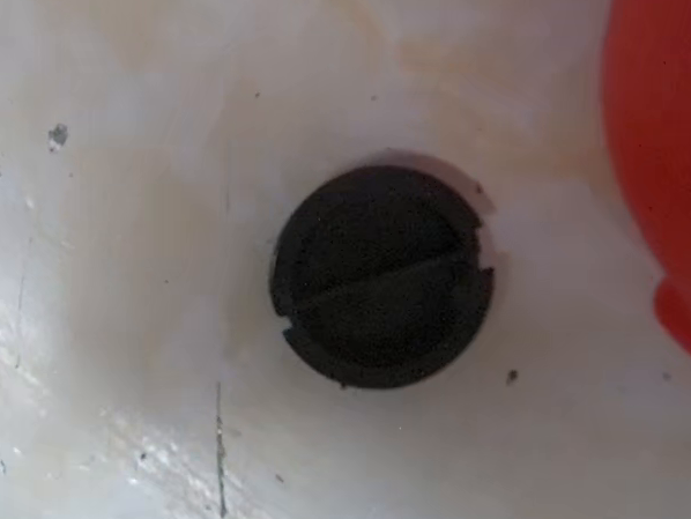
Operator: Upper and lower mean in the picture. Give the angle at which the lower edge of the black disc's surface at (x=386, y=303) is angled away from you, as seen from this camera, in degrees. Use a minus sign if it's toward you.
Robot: 7
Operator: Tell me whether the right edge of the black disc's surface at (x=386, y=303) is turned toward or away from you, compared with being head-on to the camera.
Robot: away
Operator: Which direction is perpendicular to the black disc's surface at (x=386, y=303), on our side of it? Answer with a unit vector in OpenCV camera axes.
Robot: x=0.20, y=0.07, z=-0.98
